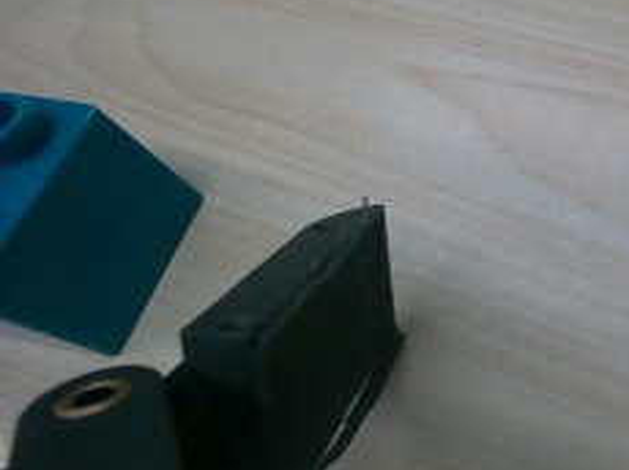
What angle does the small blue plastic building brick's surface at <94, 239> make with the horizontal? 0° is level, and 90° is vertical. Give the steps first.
Normal (right, down, forward): [0.87, 0.18, -0.45]
Up: [-0.37, -0.43, -0.82]
Result: 88 degrees.

